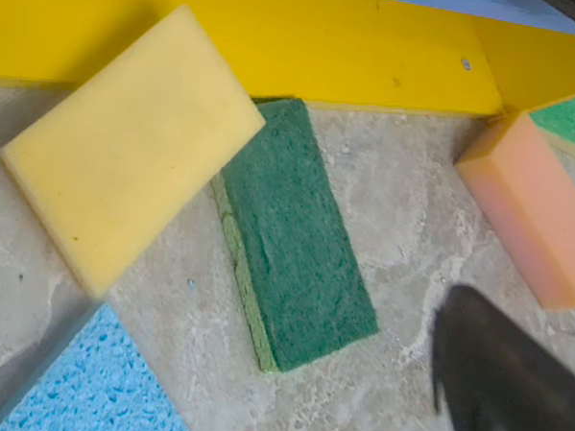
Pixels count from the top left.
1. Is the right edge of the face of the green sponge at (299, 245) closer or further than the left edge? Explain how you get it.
Normal (right, down, forward): (0.65, -0.21, -0.73)
Result: Further
